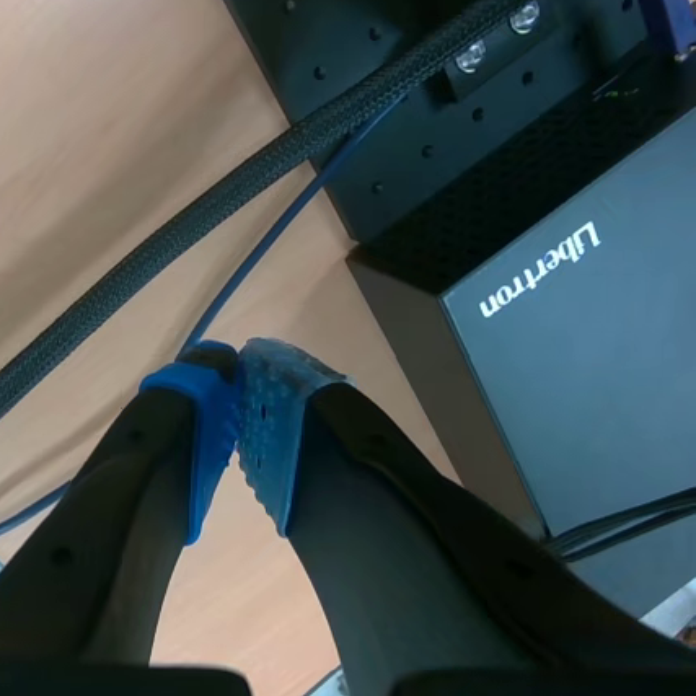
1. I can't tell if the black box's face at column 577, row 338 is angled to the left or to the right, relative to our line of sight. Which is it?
right
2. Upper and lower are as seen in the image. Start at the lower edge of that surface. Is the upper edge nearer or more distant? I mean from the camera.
nearer
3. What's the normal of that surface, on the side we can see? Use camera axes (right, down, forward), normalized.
[0.47, 0.32, -0.82]
